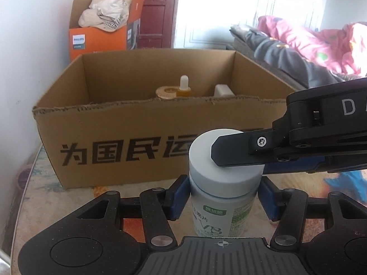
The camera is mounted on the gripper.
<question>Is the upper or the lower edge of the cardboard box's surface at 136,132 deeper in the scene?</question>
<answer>The lower edge</answer>
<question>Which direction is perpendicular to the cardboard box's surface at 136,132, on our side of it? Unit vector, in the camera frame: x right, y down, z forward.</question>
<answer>x=0.20, y=0.61, z=-0.76</answer>
